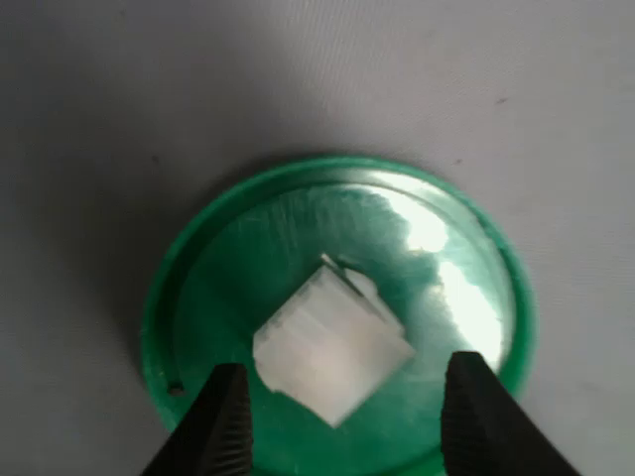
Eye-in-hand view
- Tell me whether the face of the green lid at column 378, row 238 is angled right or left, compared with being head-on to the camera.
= right
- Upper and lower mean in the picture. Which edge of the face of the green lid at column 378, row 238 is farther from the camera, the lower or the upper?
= lower
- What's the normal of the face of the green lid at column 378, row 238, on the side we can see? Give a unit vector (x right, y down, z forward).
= (0.09, 0.27, -0.96)
